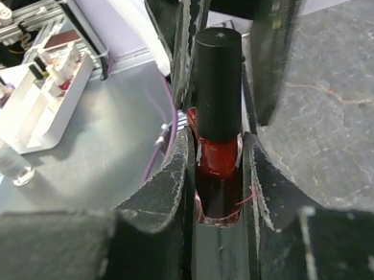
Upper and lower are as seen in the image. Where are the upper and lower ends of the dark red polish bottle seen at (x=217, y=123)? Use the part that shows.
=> (x=215, y=28) and (x=220, y=223)
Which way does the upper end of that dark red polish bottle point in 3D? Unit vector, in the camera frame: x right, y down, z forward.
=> (-0.06, -0.84, -0.53)
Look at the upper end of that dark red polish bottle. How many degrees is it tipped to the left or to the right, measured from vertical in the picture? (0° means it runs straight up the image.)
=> 1° left
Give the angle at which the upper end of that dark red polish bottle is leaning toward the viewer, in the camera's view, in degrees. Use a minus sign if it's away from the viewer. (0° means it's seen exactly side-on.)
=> 32
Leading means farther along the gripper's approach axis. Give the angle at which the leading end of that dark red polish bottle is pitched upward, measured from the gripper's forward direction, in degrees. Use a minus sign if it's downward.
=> 65
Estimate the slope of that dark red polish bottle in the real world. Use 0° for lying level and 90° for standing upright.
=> 66°
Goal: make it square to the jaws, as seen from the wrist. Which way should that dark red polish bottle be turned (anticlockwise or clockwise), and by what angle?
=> 0°
